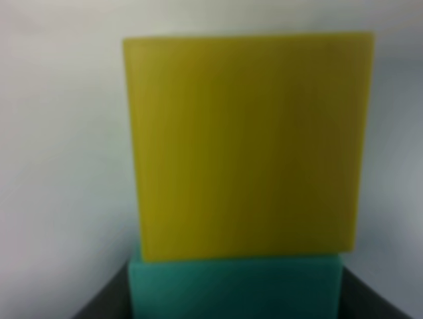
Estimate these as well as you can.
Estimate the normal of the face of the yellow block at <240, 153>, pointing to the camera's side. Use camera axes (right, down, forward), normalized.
[0.04, 0.35, -0.94]
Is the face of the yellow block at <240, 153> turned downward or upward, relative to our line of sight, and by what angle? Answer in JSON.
{"direction": "down", "degrees": 19}
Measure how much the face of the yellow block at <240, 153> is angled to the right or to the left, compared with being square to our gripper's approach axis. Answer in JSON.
{"direction": "right", "degrees": 1}
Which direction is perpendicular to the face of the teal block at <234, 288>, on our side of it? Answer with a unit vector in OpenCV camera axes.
[0.00, 0.27, -0.96]
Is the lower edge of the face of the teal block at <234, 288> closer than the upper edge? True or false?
false
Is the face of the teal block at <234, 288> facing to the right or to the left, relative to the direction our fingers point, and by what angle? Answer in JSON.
{"direction": "left", "degrees": 2}
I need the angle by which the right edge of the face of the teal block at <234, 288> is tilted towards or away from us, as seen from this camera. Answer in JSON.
{"direction": "away", "degrees": 3}
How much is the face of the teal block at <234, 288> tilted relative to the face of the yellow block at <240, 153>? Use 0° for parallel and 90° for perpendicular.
5 deg
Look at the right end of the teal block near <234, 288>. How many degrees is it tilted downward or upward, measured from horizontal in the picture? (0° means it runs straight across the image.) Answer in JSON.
{"direction": "none", "degrees": 0}
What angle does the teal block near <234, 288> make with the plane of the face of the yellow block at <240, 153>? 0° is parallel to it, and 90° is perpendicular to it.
3 deg
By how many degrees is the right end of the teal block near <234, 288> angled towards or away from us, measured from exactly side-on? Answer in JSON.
{"direction": "away", "degrees": 3}
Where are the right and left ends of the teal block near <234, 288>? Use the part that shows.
<343, 289> and <127, 288>
